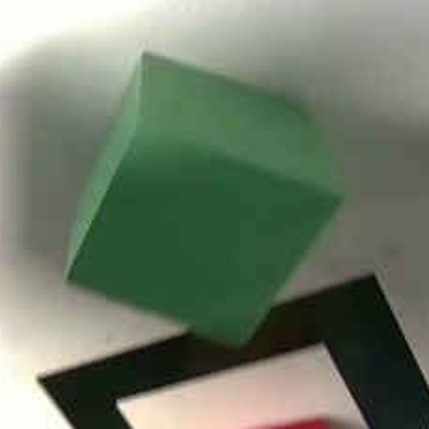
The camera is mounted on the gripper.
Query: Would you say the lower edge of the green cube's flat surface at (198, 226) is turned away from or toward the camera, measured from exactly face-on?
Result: away
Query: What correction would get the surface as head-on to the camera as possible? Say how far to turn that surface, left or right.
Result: turn it left by 2 deg
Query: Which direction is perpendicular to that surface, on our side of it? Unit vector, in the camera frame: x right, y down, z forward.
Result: [0.04, 0.50, -0.86]
